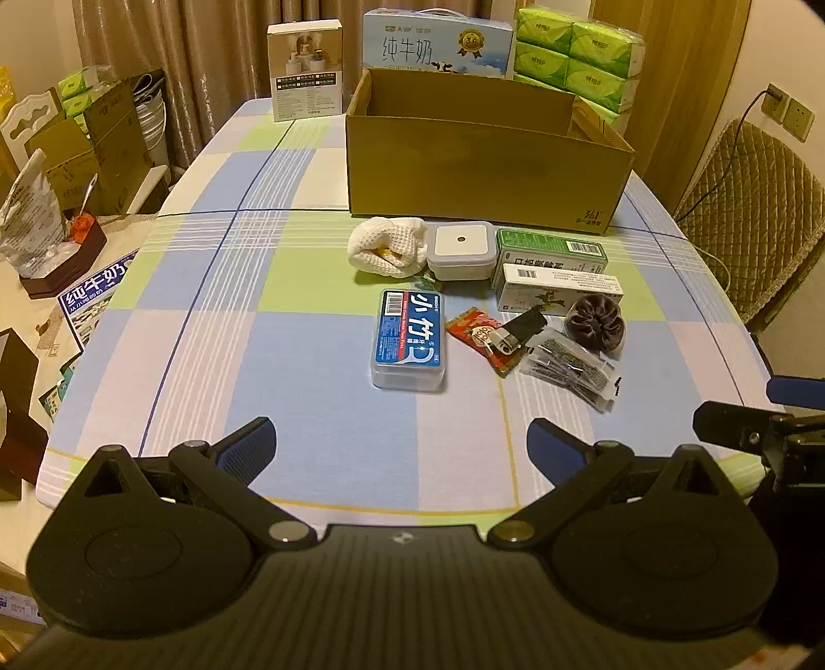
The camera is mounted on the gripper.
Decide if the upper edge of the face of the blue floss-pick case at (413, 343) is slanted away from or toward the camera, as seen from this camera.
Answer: Away from the camera.
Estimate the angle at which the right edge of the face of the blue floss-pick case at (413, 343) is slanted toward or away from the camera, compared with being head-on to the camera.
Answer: Away from the camera by 5°.
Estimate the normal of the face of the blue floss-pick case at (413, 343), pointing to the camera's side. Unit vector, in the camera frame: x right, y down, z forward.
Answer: [0.06, -0.62, -0.78]
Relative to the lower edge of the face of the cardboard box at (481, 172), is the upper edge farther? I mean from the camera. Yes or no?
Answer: No.
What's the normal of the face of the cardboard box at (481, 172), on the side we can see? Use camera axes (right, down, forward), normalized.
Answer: [0.01, 0.82, -0.58]
